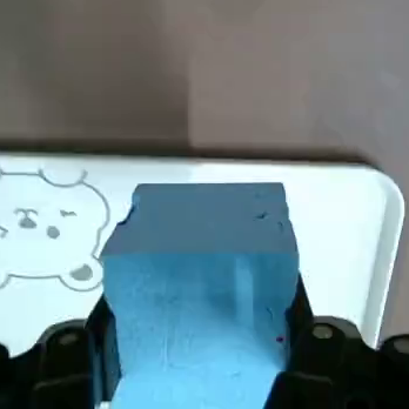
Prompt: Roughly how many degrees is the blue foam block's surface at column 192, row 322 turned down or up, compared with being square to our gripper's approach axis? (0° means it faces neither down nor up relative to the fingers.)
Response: 0 degrees.

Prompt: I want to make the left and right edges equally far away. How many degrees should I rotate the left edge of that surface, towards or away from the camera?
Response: Turn it 6 degrees towards the camera.

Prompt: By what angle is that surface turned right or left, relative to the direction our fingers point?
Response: 0 degrees.

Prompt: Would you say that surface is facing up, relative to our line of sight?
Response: No.

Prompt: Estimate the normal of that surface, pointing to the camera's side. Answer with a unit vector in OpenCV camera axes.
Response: [-0.07, 0.28, -0.96]

